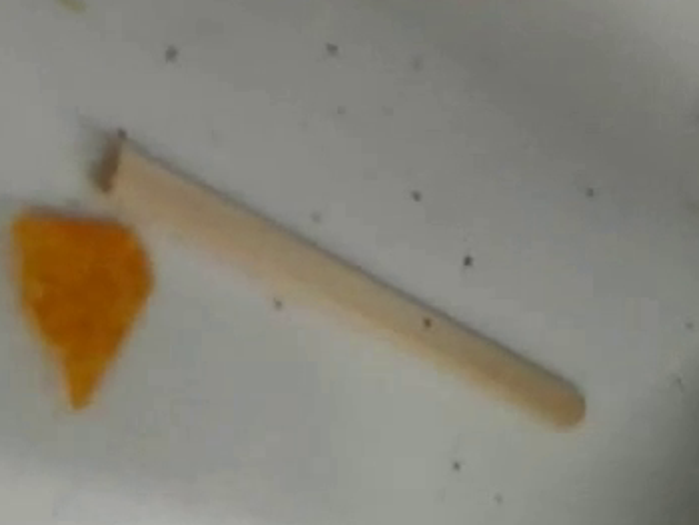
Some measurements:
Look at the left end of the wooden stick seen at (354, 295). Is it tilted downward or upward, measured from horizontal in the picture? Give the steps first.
Ends: left (102, 164); right (583, 414)
Result: Up
